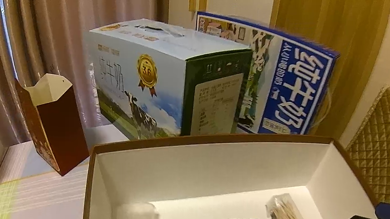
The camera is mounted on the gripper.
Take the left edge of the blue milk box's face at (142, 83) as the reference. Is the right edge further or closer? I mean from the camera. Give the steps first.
Normal (right, down, forward): (-0.72, 0.29, -0.63)
Result: Closer.
